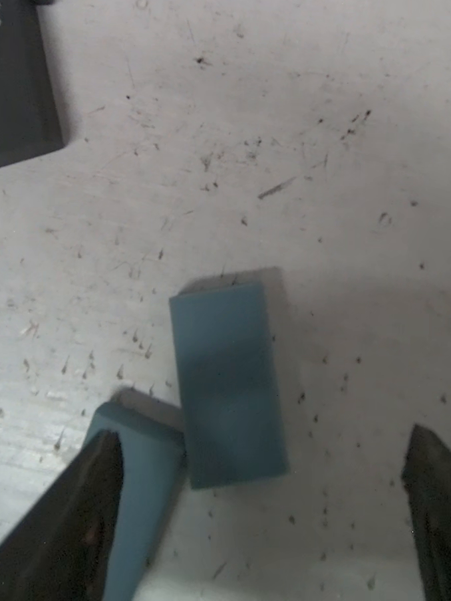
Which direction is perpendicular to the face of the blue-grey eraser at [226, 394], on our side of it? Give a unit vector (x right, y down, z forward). [-0.06, 0.09, -0.99]
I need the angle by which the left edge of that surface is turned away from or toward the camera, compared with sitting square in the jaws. toward by 1°
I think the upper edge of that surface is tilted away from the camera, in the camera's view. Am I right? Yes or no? no
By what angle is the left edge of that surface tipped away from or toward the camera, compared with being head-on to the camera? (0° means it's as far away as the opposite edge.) away by 3°
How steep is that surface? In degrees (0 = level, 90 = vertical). 3°
